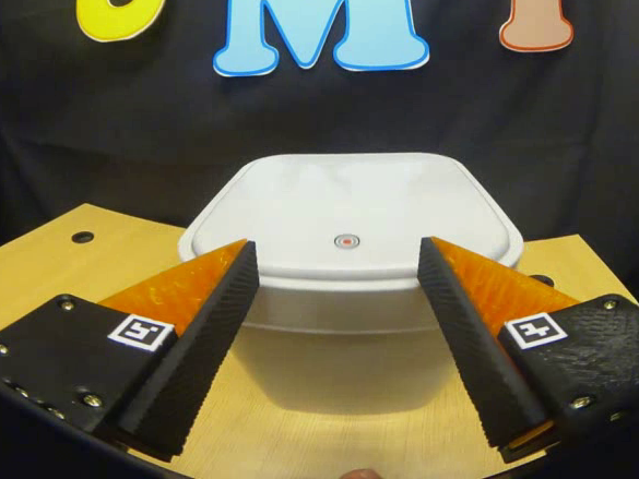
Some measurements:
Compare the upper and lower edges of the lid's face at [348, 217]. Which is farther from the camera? upper
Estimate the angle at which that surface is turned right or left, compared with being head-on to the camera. left by 1 degree
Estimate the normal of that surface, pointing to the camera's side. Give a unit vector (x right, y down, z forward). x=-0.04, y=-0.81, z=-0.58
